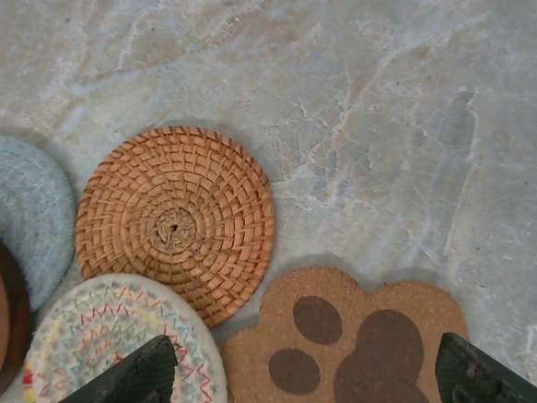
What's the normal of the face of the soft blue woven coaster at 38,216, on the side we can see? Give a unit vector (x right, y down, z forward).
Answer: x=-0.17, y=-0.20, z=-0.96
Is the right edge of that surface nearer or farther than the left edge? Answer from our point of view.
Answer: Nearer
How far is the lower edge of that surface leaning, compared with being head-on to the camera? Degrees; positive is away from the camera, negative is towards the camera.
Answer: -12
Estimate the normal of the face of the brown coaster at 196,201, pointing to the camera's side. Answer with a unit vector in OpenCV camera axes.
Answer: x=-0.20, y=-0.17, z=-0.97
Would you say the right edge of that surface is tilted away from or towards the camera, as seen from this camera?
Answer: Towards the camera
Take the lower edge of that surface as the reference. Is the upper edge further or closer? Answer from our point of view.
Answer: Further
